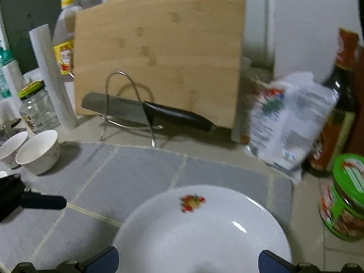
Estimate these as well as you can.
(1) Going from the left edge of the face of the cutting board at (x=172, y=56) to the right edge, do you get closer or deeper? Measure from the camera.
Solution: closer
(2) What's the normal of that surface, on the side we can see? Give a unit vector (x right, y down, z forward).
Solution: x=-0.36, y=0.24, z=-0.90
